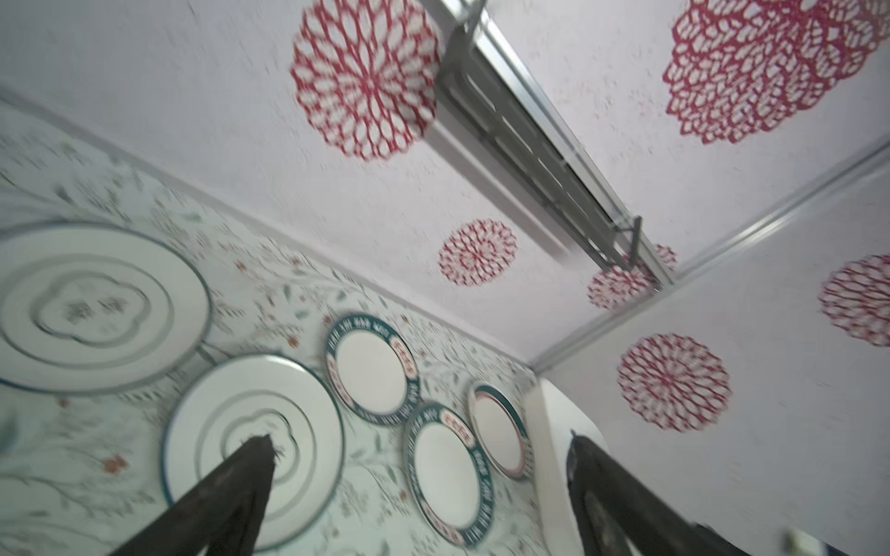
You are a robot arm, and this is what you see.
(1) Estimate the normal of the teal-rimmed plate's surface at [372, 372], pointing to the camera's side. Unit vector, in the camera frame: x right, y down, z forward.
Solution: [0.67, -0.59, -0.45]
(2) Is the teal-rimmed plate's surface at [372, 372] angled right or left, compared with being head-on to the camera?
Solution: right
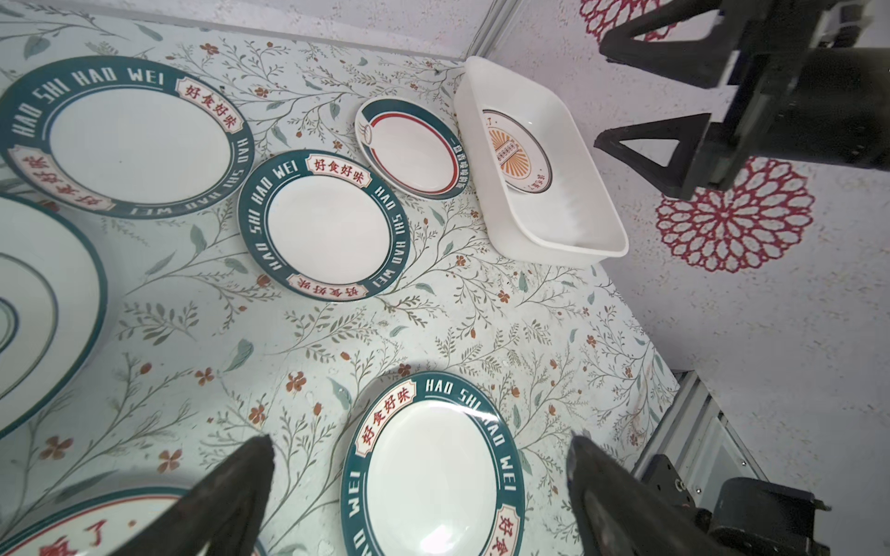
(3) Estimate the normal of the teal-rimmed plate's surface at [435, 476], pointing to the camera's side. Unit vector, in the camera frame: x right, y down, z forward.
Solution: [0.49, -0.39, -0.78]
